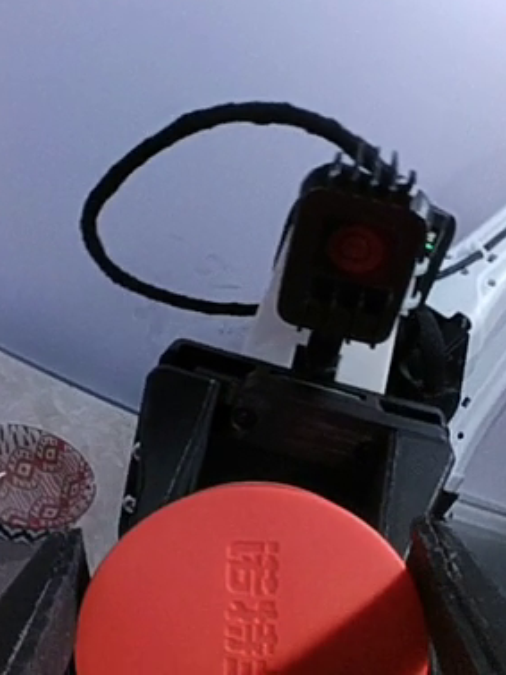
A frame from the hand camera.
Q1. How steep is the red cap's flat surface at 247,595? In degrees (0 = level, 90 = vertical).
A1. 49 degrees

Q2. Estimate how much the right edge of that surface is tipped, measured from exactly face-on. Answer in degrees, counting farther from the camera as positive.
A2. 1

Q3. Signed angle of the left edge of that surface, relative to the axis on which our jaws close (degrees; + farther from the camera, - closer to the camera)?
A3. -1

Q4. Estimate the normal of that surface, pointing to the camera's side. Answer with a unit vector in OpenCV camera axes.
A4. x=0.03, y=-0.30, z=-0.95

